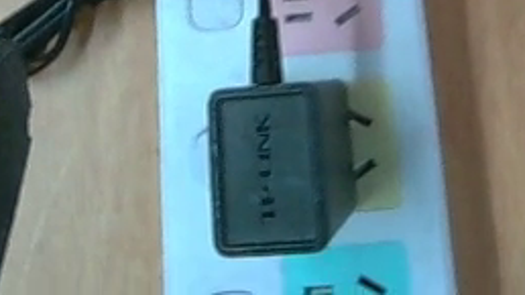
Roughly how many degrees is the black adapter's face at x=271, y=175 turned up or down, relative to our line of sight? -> Down by 8°.
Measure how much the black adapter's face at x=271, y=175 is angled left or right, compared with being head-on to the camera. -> Left by 10°.
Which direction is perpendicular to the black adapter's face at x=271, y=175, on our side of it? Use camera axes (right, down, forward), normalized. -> x=-0.18, y=0.11, z=-0.98
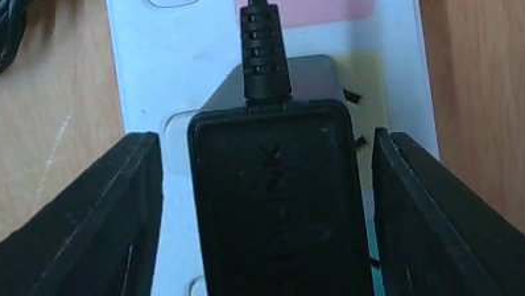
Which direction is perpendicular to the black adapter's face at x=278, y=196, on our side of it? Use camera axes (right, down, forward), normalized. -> x=-0.05, y=0.32, z=-0.95
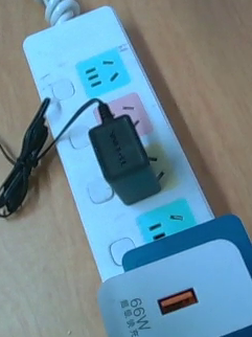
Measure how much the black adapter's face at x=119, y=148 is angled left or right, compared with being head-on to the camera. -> Left by 12°.
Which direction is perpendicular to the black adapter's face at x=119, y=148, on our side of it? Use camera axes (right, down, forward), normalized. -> x=-0.18, y=-0.32, z=-0.93
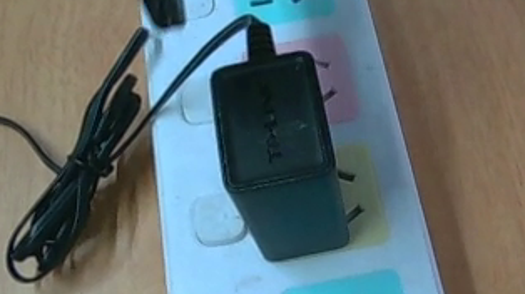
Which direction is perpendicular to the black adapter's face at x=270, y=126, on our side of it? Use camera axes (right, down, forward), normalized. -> x=-0.14, y=-0.46, z=-0.88
